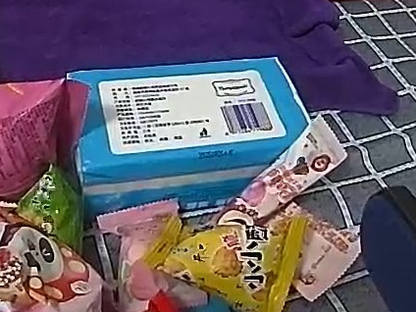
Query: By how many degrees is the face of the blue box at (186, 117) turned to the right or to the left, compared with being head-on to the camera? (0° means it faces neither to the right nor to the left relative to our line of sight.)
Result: right by 10°
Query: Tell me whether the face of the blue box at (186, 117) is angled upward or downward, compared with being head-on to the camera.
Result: up
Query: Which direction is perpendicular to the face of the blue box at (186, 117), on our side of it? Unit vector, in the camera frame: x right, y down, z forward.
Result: [0.16, -0.63, -0.76]
